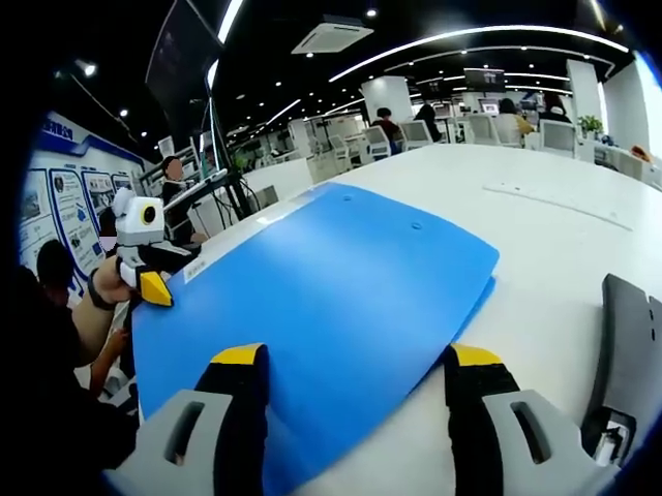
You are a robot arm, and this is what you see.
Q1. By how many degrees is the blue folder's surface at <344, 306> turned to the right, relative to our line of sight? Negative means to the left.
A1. -10

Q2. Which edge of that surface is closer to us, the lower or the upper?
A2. The lower edge

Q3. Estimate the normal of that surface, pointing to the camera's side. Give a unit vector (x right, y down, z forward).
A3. x=-0.19, y=-0.71, z=-0.68

